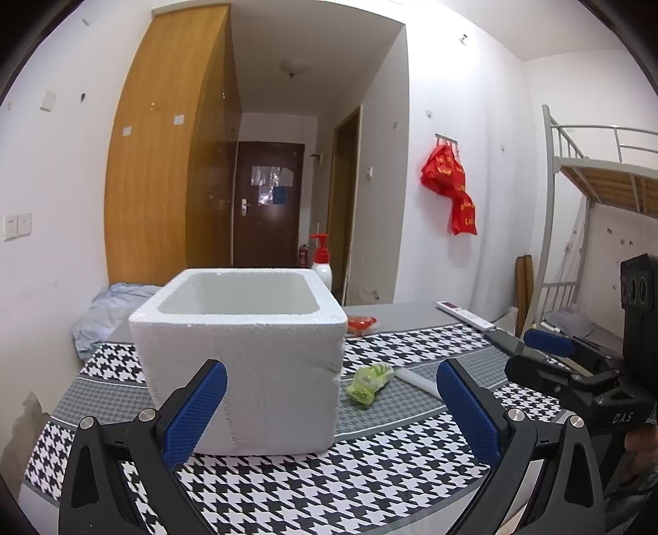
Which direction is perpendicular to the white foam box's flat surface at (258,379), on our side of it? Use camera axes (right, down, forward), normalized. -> x=0.23, y=0.23, z=-0.95
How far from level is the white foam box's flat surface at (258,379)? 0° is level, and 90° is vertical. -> 90°
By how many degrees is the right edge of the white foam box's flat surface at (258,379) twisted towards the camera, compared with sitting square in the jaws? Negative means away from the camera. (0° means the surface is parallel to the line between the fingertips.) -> -13
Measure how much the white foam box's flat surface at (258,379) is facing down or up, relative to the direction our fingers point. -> 2° down
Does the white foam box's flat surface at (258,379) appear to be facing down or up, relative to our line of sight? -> Down
